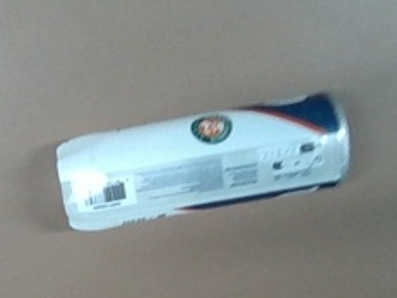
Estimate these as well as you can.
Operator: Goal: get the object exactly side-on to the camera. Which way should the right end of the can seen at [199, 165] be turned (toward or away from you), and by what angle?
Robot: turn it 8 degrees toward me
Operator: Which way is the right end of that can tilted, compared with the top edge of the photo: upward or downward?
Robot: upward
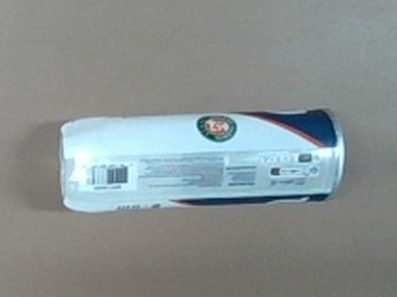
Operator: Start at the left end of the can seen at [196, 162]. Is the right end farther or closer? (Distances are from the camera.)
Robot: farther
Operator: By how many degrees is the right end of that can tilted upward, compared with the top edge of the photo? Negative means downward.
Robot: 3
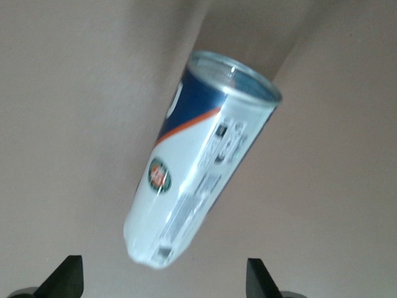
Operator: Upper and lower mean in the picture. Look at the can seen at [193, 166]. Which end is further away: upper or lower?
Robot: the lower end
